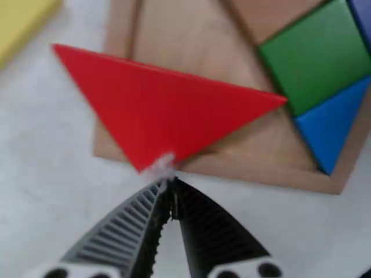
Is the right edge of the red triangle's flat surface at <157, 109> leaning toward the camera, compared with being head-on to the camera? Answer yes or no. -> Yes.
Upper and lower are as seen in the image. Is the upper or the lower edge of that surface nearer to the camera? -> Upper.
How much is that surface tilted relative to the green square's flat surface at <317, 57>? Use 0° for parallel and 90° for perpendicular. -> 4°.
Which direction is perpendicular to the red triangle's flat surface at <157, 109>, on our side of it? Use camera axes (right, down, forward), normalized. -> [-0.09, 0.35, -0.93]
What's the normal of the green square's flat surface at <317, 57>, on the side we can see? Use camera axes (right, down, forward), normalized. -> [-0.04, 0.31, -0.95]
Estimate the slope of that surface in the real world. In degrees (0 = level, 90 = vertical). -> 1°.
